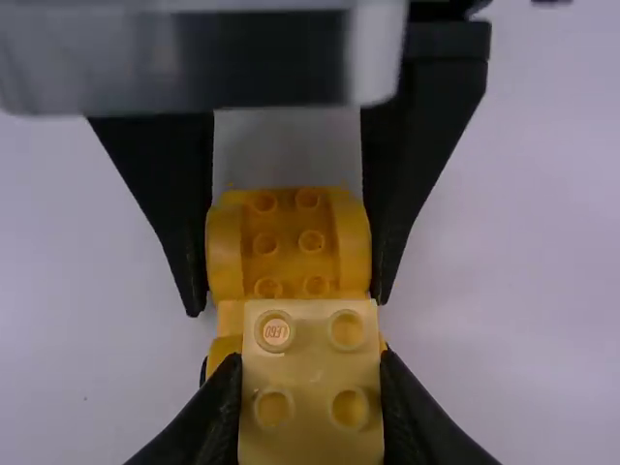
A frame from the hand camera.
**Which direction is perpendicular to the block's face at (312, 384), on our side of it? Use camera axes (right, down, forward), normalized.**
x=0.04, y=-0.36, z=-0.93

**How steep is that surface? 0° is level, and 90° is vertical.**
1 degree

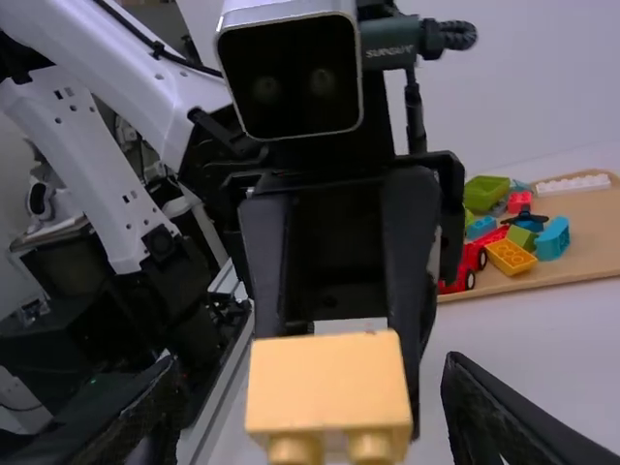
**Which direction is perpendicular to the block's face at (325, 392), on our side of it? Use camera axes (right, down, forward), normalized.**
x=-0.16, y=-0.62, z=-0.77

